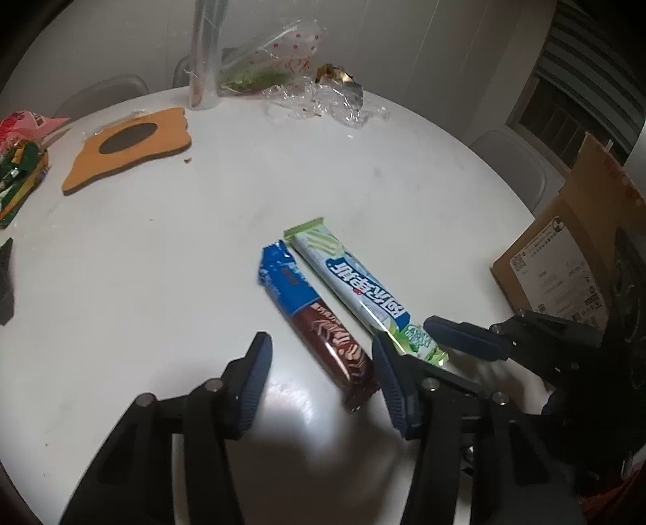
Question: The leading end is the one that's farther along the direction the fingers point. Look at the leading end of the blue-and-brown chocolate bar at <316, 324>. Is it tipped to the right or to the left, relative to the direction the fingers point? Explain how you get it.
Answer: Ends: upper <262, 248>; lower <373, 398>
Axis, lower to upper (right, down, forward): [-0.59, -0.71, 0.39]
Fingers: [-0.01, -0.22, 0.97]
Result: left

